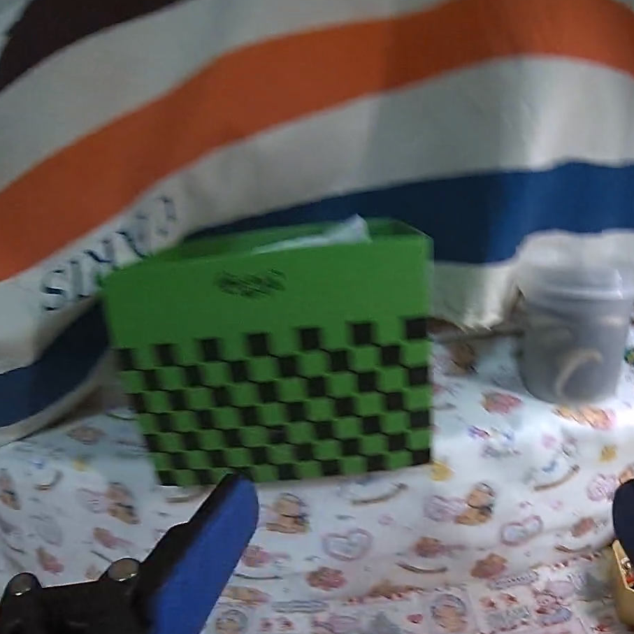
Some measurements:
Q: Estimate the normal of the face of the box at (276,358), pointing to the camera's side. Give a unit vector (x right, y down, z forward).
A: (-0.05, 0.29, -0.96)
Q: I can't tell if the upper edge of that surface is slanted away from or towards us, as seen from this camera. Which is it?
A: Towards.
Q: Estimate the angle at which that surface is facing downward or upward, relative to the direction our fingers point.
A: 7 deg down.
